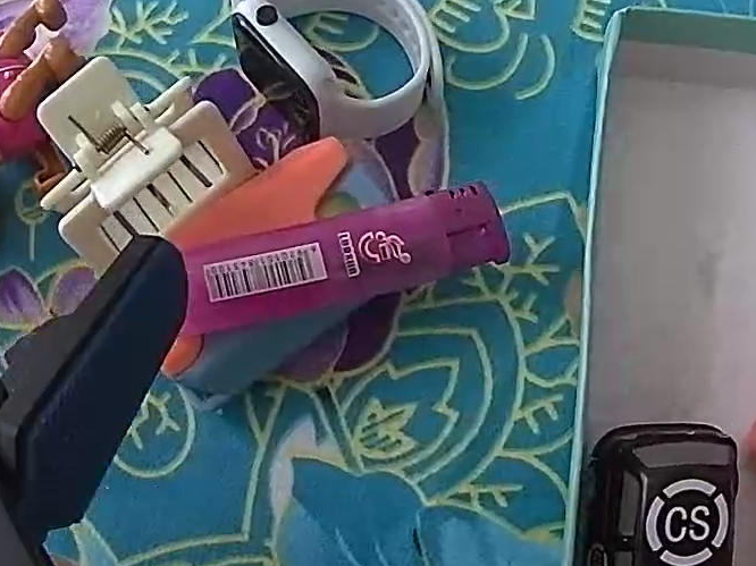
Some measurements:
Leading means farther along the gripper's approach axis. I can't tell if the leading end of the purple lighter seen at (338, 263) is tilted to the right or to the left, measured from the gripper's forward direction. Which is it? Right
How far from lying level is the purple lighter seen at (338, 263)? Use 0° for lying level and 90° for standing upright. 6°
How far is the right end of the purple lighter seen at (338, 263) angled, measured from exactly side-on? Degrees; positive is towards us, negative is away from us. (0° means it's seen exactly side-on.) -3
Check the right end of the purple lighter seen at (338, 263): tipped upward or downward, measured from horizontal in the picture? Up
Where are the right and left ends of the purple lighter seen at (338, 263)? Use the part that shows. (500, 214) and (175, 304)
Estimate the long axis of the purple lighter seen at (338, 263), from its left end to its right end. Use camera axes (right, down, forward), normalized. x=0.95, y=-0.29, z=0.09
